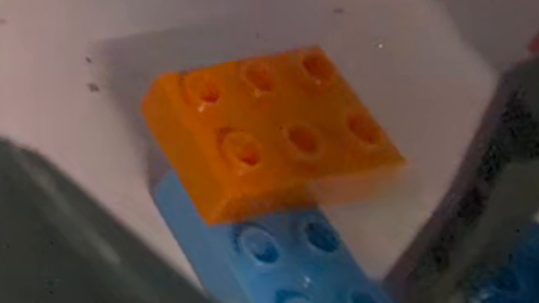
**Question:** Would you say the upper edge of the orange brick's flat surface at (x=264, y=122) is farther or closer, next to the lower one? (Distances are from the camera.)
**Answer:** Farther

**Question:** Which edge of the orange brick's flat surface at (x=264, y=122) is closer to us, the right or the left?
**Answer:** Left

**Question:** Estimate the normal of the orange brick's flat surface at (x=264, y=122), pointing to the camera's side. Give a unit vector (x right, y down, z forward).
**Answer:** x=0.34, y=-0.49, z=-0.80

